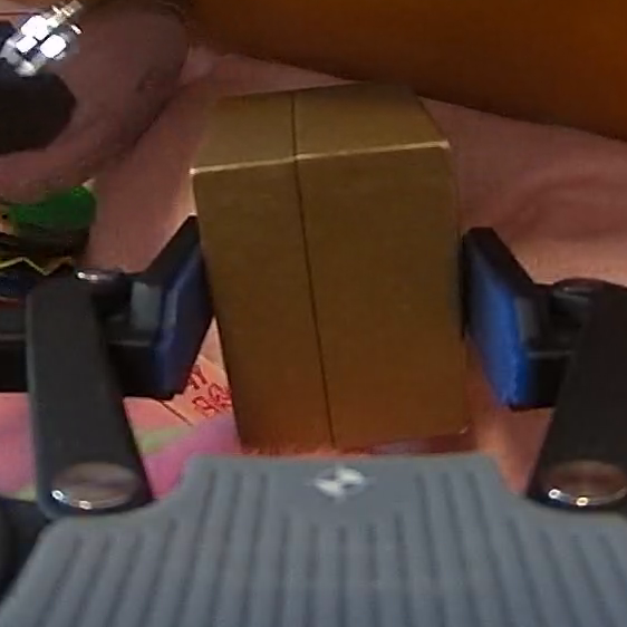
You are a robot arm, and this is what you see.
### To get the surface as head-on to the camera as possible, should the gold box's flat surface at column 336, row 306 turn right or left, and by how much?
Turn it 3 degrees left

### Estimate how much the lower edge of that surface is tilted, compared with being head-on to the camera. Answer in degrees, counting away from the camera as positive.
23

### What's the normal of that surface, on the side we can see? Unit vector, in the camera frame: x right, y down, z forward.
[0.02, 0.40, -0.92]

